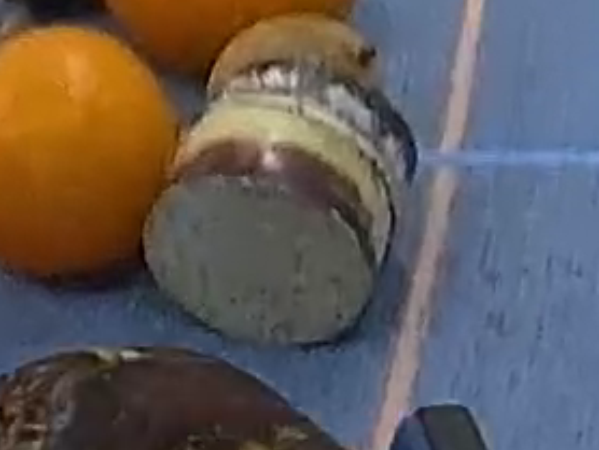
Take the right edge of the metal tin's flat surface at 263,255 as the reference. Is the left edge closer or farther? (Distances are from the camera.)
Farther
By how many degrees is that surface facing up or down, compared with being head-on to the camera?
40° down
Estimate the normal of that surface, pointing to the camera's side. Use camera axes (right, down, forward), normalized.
[-0.23, 0.60, -0.77]
